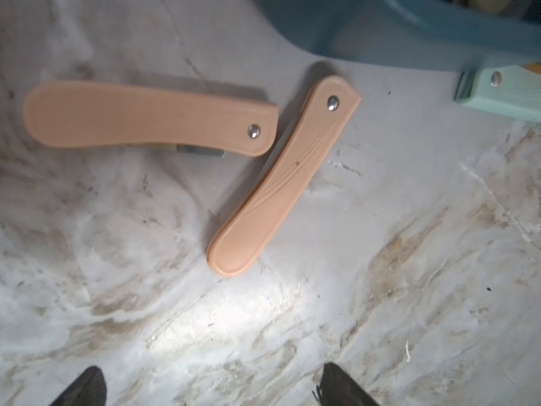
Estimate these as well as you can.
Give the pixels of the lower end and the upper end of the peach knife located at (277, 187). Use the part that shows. (220, 275) and (347, 81)
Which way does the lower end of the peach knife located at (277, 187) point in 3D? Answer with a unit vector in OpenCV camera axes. (-0.57, 0.82, -0.05)
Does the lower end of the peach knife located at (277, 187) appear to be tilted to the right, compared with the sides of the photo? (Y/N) N
